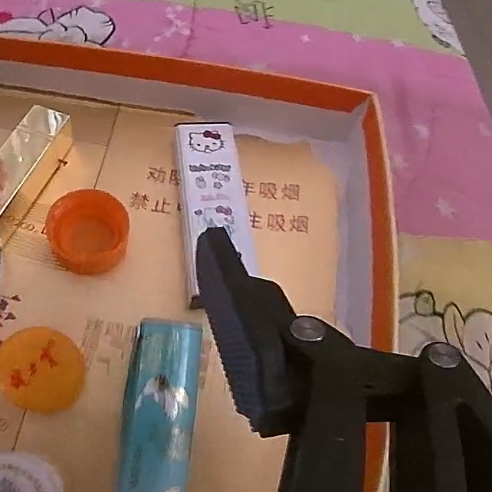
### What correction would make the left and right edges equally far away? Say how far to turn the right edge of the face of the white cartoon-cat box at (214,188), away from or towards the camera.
turn it 10° towards the camera

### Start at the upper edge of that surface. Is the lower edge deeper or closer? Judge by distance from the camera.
closer

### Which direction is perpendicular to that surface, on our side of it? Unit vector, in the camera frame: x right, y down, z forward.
(0.21, -0.46, -0.87)

